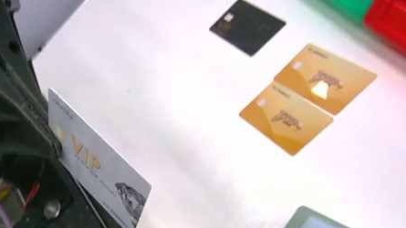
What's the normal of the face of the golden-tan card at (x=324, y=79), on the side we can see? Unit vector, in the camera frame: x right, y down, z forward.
x=-0.33, y=-0.52, z=-0.79
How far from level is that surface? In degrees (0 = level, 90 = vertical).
0°
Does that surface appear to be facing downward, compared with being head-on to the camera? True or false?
False
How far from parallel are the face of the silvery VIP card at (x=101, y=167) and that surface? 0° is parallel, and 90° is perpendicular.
52°
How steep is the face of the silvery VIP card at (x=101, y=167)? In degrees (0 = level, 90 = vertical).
52°
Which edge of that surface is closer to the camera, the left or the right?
The right edge
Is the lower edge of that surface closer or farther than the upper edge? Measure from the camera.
Farther
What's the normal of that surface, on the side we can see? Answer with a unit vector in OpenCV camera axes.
x=-0.60, y=0.32, z=-0.73
